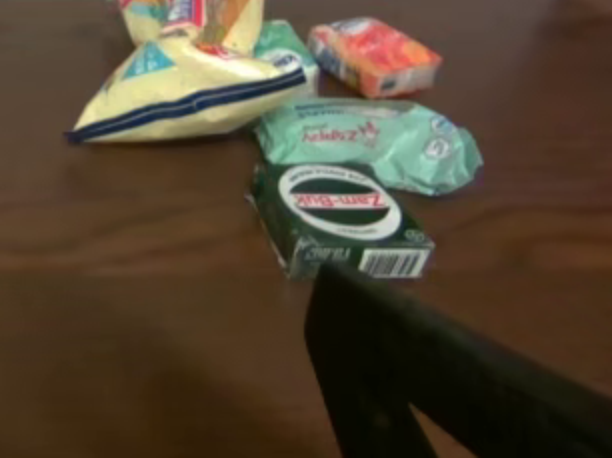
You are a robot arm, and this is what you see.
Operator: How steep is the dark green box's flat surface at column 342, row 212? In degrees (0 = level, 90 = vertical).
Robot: 3 deg
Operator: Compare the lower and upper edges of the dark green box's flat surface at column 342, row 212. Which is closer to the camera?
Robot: lower
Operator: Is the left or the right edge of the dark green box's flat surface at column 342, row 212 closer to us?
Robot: left
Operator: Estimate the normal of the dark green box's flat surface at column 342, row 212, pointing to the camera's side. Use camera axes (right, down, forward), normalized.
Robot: (0.29, -0.71, -0.65)
